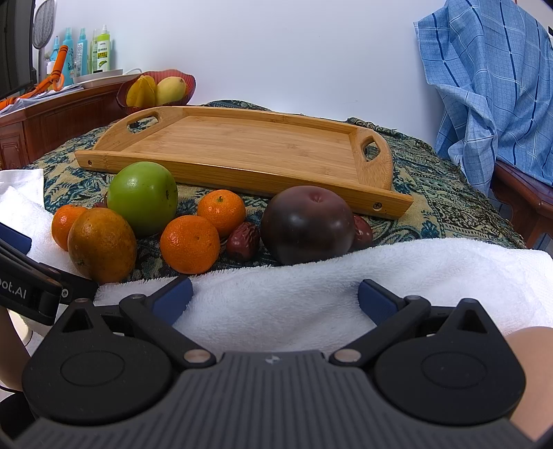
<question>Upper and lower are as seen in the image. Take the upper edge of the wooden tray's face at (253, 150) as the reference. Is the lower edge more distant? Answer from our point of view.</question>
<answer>No</answer>
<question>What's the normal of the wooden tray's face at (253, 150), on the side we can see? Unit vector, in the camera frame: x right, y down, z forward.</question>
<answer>x=0.09, y=-0.81, z=-0.58</answer>
